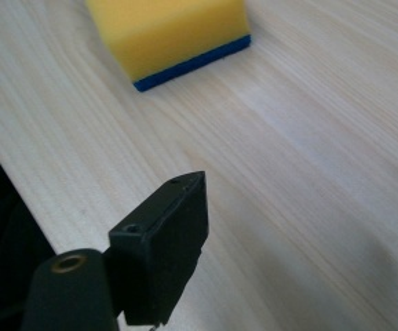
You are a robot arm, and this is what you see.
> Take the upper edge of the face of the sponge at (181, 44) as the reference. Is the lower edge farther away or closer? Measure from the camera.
farther away
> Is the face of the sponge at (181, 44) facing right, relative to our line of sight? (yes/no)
yes
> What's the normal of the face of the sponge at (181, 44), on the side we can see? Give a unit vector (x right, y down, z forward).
[0.38, 0.76, -0.53]
